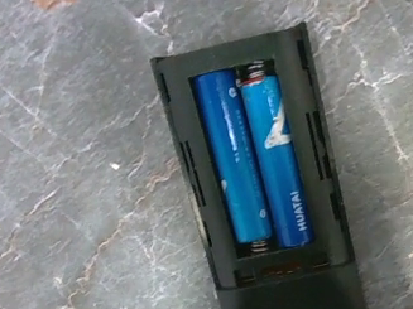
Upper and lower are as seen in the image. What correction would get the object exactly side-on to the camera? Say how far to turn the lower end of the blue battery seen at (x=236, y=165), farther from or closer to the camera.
Turn it 2 degrees farther from the camera.
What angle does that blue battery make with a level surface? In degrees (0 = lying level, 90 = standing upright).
4 degrees.
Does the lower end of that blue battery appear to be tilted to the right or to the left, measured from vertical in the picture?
Right.
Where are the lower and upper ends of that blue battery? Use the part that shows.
(x=257, y=251) and (x=215, y=71)
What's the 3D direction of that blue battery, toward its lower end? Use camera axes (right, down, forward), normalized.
[0.21, 0.97, -0.07]
